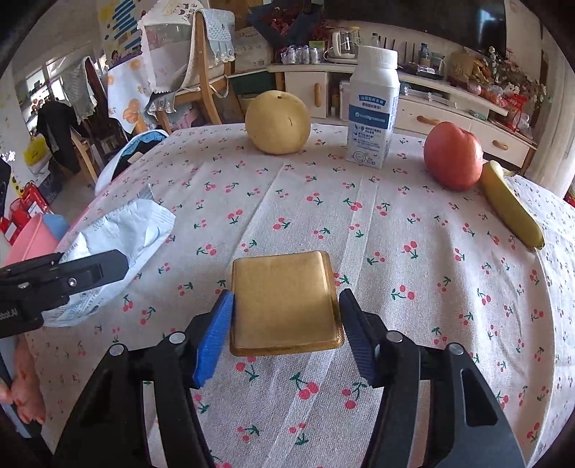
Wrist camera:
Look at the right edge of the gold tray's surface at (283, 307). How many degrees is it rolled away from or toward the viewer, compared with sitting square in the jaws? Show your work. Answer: Normal (right, down, forward): (-0.06, -0.59, -0.80)
Line between the fingertips: (1.00, 0.00, 0.00)
Result: toward by 3 deg
